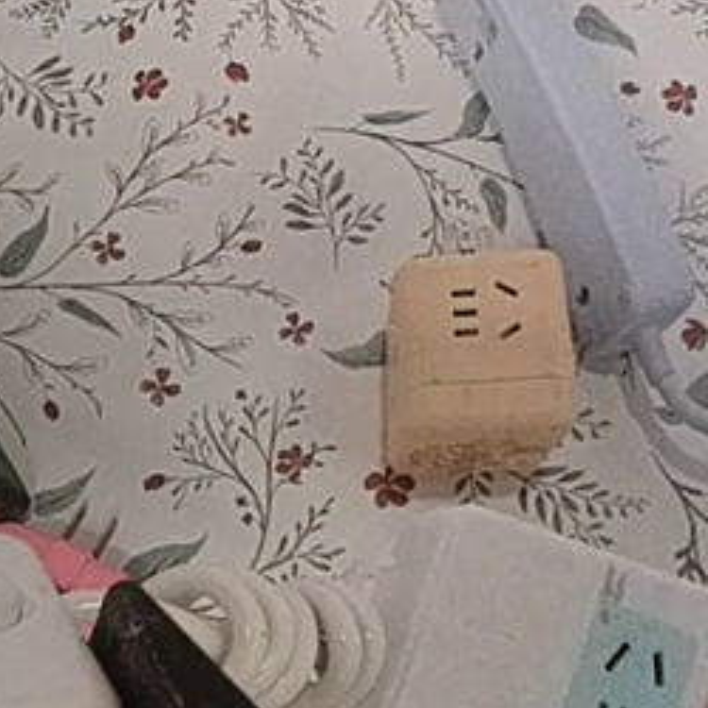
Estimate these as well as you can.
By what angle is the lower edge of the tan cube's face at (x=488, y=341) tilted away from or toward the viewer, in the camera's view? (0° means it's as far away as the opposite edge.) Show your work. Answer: Normal (right, down, forward): x=0.06, y=-0.32, z=-0.95
Result: Toward by 20°
